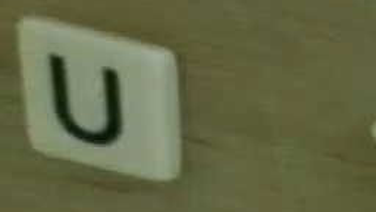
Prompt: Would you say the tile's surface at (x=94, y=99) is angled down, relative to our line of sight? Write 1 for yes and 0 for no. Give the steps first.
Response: Normal (right, down, forward): x=-0.52, y=0.21, z=-0.83
Result: 1

